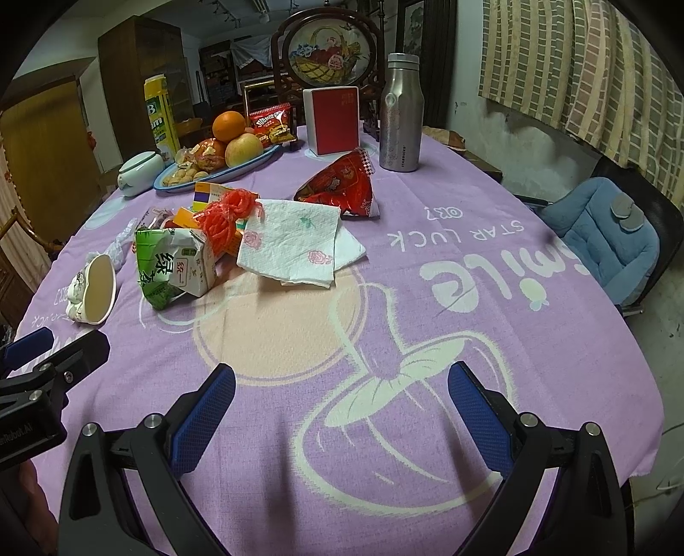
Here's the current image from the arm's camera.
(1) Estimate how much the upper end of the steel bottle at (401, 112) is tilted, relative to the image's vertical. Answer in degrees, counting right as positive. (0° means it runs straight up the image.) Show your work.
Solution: Ends: upper (402, 53); lower (397, 172)
Result: 2
